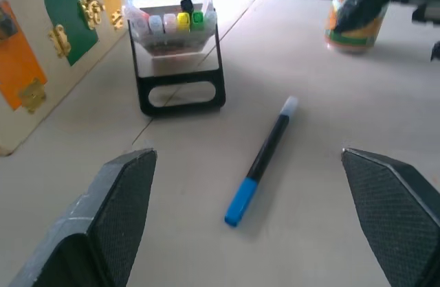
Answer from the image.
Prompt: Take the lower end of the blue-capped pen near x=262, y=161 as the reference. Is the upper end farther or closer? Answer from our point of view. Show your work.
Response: Ends: upper x=295, y=97; lower x=228, y=224
Axis, lower to upper (right, down, forward): (0.45, -0.61, 0.65)
Result: farther

